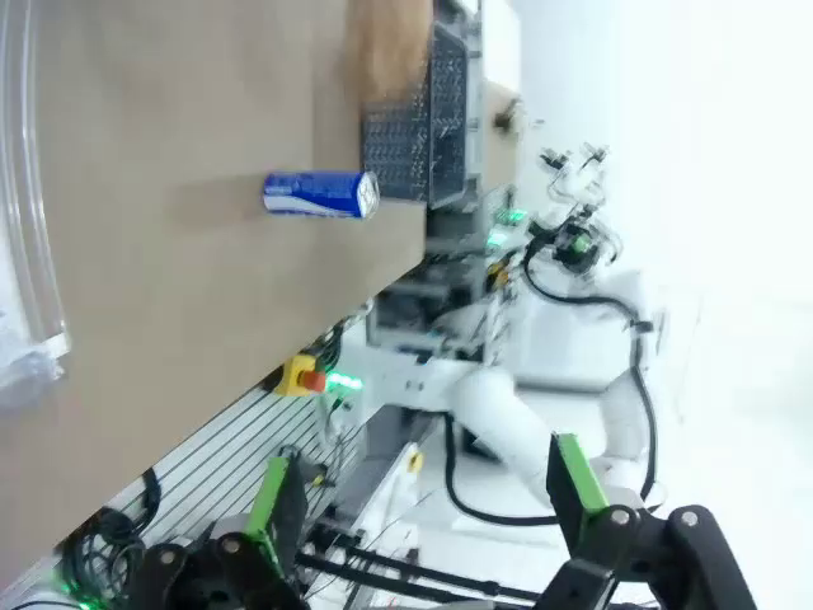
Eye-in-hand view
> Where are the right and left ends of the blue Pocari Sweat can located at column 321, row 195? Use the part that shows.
column 379, row 197 and column 263, row 194
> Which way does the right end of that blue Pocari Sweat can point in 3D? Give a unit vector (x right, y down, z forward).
x=0.94, y=0.13, z=-0.32
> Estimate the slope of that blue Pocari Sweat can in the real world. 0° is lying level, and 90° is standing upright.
89°.
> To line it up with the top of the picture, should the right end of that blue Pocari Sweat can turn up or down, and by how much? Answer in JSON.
{"turn": "up", "degrees": 1}
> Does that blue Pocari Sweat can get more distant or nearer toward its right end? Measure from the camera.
Nearer.
